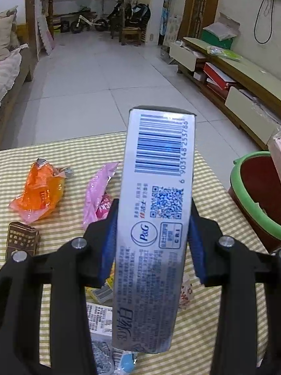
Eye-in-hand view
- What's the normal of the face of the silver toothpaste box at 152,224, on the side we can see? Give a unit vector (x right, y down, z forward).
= [-0.03, -0.01, -1.00]
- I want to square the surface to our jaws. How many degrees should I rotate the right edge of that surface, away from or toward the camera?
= Turn it toward the camera by 1°.
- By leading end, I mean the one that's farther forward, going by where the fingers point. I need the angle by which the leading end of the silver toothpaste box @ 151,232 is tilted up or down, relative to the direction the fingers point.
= Up by 64°.
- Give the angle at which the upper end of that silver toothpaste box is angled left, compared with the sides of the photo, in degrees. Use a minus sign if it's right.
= -5
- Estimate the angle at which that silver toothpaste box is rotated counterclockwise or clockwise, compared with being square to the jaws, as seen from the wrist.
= Clockwise by 5°.
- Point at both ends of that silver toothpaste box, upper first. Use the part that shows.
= 161,107 and 141,352
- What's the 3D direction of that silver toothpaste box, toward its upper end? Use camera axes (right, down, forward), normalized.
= [0.08, -1.00, 0.01]
